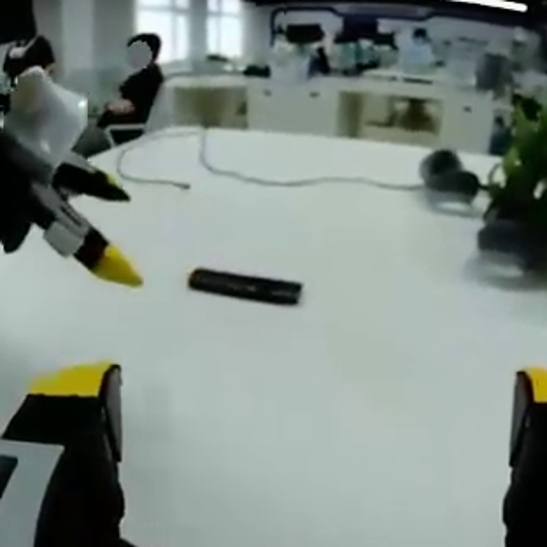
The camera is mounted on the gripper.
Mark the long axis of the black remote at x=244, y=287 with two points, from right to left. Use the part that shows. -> x=301, y=295 and x=188, y=277
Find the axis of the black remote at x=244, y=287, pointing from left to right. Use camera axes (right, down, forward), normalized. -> x=0.97, y=0.13, z=-0.22
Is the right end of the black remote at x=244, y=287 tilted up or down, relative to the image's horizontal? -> Down
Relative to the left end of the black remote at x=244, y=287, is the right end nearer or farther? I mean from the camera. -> Nearer
